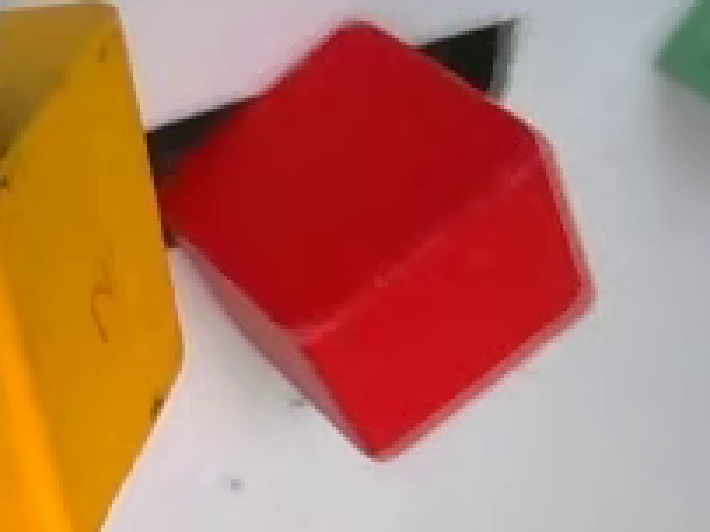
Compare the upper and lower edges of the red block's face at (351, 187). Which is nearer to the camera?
lower
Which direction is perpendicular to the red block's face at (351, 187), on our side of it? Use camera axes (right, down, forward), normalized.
x=-0.28, y=-0.53, z=-0.80
